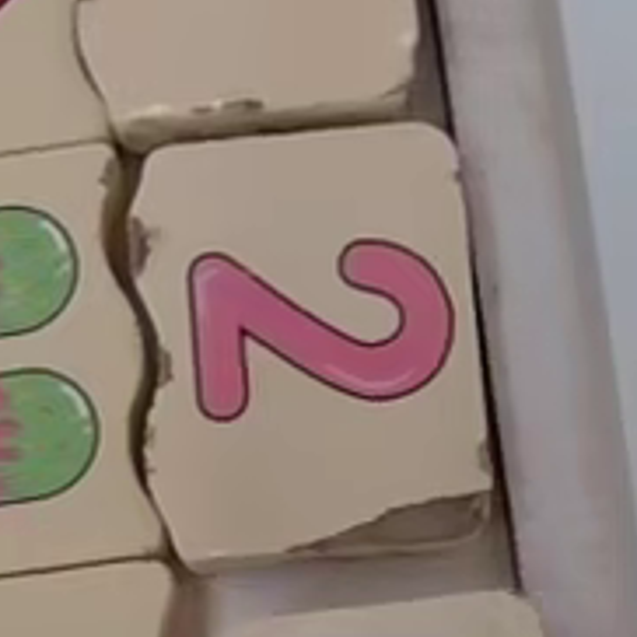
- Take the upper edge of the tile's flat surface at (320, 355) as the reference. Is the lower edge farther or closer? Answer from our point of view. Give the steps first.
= Normal (right, down, forward): x=-0.01, y=-0.37, z=-0.93
Result: Closer
